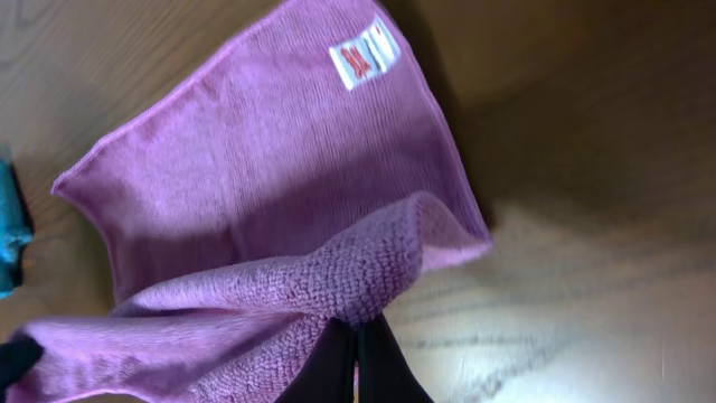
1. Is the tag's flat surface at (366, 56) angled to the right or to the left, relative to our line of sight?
to the left
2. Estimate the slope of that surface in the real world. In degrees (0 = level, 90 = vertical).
10°
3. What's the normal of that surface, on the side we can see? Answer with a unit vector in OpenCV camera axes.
x=-0.53, y=0.21, z=-0.82
